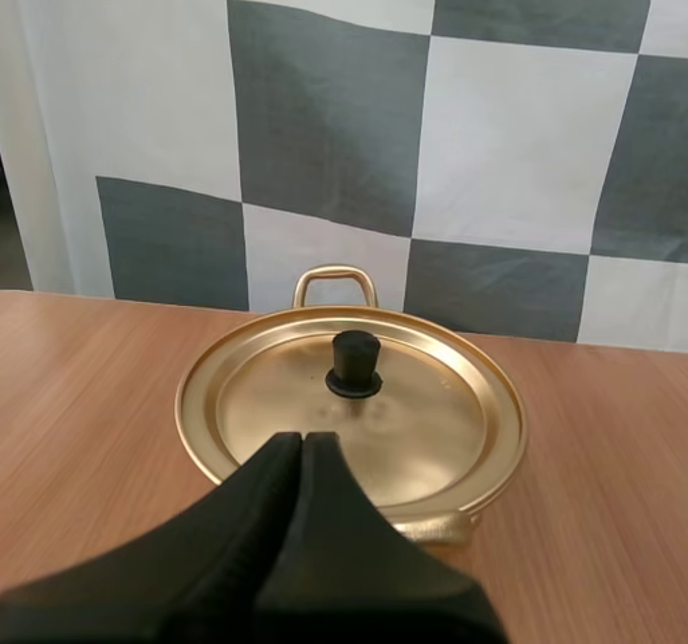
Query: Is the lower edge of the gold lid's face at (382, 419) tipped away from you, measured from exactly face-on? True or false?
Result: false
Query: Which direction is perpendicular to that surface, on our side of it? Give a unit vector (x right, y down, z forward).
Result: x=0.05, y=-0.85, z=-0.53
